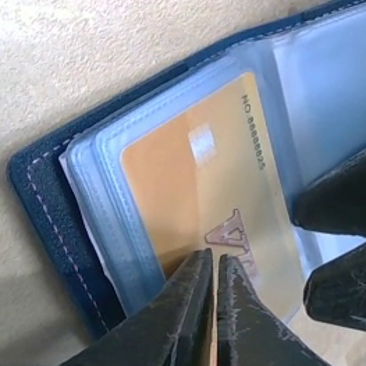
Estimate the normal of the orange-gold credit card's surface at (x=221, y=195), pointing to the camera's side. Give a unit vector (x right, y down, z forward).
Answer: x=0.63, y=0.13, z=-0.76
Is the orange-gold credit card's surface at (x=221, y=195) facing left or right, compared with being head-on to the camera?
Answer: Right
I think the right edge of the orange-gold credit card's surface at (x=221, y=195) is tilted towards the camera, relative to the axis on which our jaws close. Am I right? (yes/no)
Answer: No
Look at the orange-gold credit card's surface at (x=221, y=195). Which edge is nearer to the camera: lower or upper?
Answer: Upper
